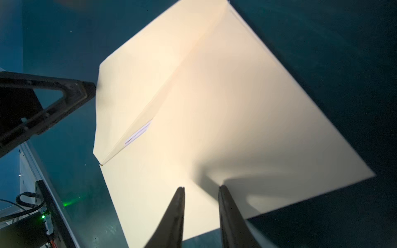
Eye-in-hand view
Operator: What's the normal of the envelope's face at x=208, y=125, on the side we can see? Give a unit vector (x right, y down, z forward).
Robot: x=-0.50, y=0.12, z=-0.86
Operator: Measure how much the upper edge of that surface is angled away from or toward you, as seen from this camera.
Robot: 8° toward.
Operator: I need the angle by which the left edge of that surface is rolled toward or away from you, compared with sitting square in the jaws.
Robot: 29° away.
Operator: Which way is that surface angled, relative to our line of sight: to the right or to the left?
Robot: Left.
